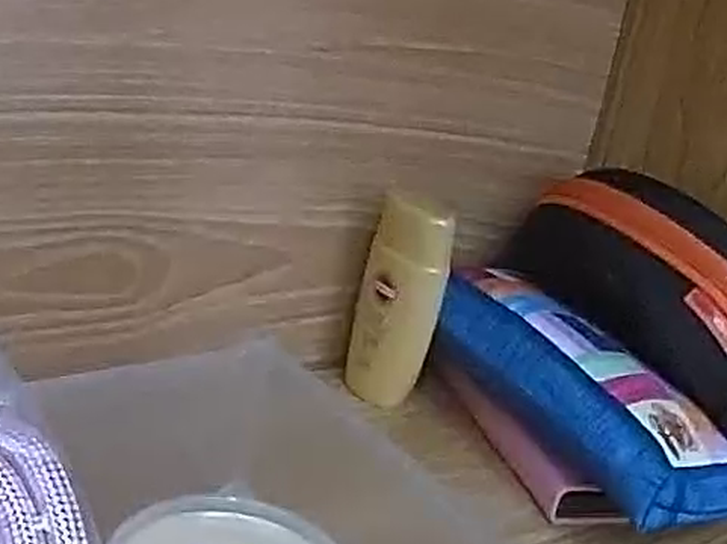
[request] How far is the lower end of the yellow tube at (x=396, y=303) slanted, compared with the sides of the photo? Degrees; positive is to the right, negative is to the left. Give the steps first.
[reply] Ends: lower (x=368, y=405); upper (x=422, y=200)
Result: -15
